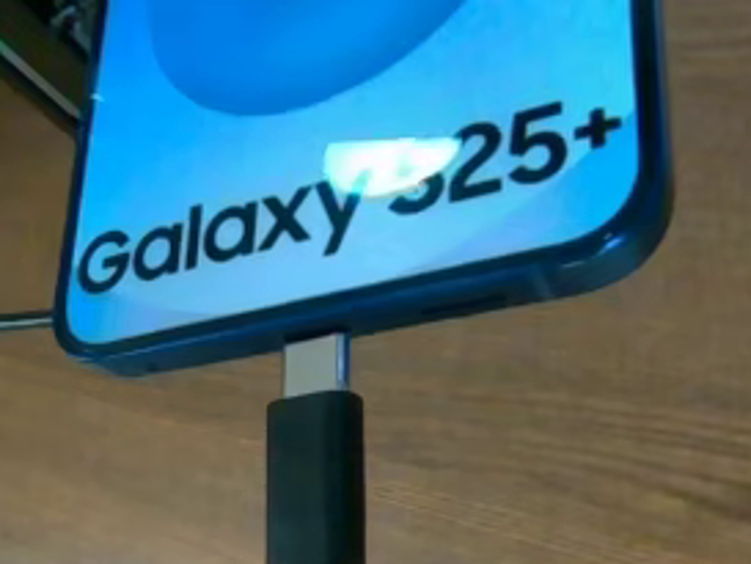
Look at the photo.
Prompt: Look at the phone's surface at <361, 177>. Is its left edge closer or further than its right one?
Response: further

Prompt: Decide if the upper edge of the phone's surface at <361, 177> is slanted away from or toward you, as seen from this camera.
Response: away

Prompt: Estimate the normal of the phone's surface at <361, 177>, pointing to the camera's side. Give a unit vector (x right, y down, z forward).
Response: [-0.41, -0.44, -0.80]

